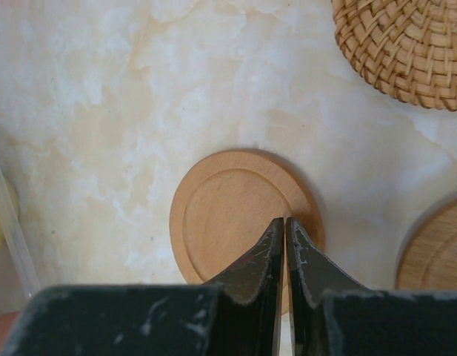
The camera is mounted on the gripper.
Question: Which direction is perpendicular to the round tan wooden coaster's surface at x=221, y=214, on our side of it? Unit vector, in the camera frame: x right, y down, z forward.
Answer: [-0.50, 0.09, -0.86]

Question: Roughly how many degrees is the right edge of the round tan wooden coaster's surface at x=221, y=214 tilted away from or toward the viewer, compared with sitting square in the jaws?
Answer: 19° toward the viewer.

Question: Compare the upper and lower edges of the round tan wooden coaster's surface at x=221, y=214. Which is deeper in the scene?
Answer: The lower edge.

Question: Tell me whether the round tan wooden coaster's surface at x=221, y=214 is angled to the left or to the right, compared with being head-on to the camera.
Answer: To the left.

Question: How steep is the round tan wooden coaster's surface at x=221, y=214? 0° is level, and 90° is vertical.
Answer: 4°.

